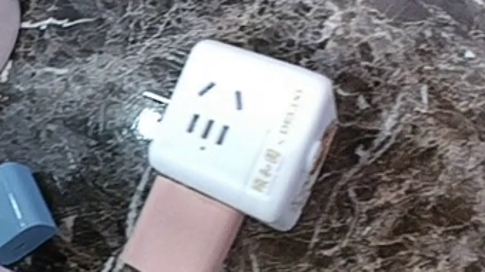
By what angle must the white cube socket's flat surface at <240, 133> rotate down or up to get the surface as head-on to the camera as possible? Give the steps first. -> Normal (right, down, forward): x=-0.24, y=-0.27, z=-0.93
Result: Turn it 16 deg down.
